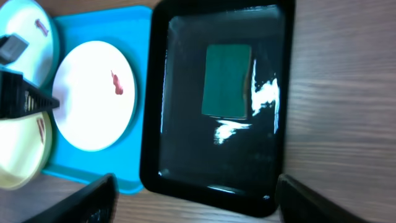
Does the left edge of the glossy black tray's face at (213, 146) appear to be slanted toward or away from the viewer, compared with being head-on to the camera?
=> Away
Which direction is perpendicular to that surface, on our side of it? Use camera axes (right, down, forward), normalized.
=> x=-0.33, y=-0.03, z=-0.94
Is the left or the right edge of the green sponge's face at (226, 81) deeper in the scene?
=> Left
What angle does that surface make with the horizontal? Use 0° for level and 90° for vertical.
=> 1°
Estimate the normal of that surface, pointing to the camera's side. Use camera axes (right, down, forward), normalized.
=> x=-0.34, y=-0.04, z=-0.94
